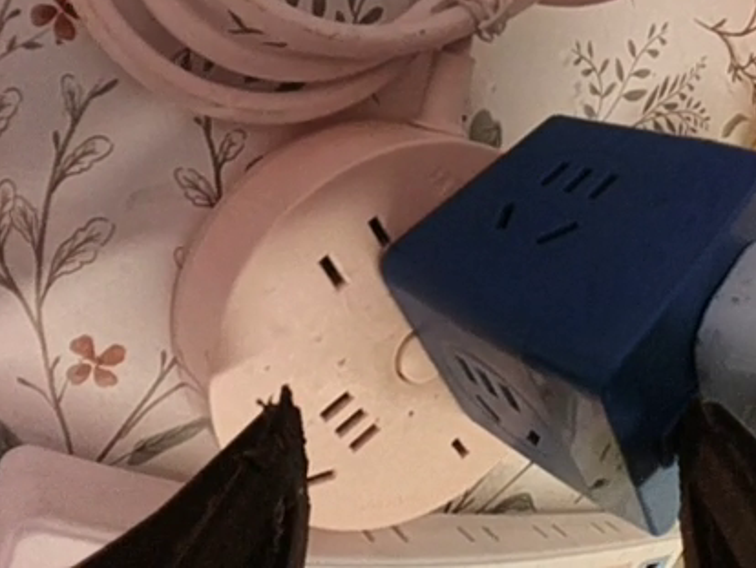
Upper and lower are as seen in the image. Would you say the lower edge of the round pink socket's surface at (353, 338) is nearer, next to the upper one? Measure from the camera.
no
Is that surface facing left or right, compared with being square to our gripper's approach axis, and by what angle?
right by 40°
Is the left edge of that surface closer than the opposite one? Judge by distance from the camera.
yes
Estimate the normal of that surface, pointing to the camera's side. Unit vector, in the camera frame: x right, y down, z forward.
x=0.49, y=0.35, z=-0.80
